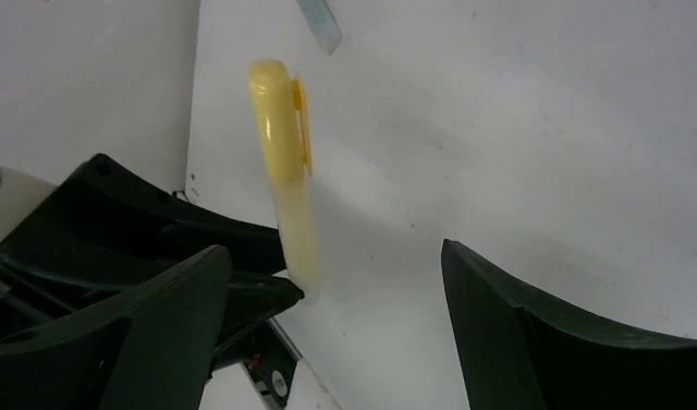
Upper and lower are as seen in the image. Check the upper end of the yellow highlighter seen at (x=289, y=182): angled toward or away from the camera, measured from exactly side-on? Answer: toward
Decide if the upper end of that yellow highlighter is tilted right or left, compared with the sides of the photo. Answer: left
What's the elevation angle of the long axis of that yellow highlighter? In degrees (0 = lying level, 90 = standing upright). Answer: 20 deg
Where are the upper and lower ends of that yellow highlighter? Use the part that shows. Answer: (x=270, y=59) and (x=307, y=301)
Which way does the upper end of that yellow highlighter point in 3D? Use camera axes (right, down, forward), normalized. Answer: (-0.04, -0.77, -0.63)
